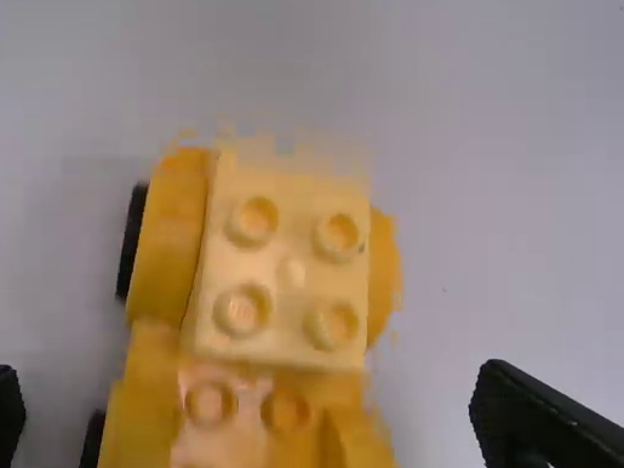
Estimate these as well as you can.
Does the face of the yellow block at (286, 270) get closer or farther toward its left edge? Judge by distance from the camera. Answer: closer
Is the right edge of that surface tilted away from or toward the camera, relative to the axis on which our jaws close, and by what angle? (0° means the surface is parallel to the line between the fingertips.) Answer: 12° away
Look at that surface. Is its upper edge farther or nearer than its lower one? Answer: farther
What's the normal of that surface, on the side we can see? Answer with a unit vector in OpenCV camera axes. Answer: x=0.33, y=-0.29, z=-0.90
